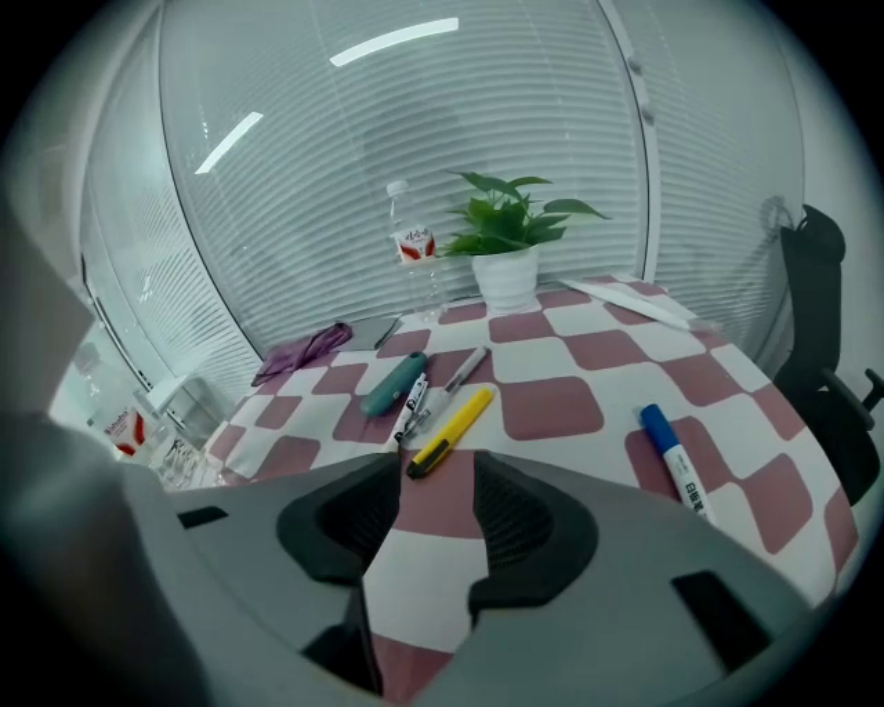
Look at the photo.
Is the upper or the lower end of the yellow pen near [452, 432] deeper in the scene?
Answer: Upper
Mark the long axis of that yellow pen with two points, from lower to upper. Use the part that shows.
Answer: [410, 477] and [490, 388]
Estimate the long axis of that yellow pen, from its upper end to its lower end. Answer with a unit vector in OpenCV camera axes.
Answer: x=-0.65, y=0.54, z=-0.53
